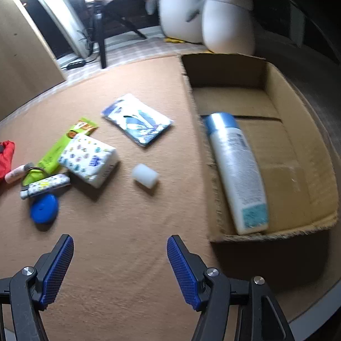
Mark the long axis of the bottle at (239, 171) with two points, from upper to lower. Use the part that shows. (215, 112) and (253, 233)
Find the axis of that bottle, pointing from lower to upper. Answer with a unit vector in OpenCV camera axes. [-0.12, -0.86, 0.50]
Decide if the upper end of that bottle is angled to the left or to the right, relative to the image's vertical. Left.
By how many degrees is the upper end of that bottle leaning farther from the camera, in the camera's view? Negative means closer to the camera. 28
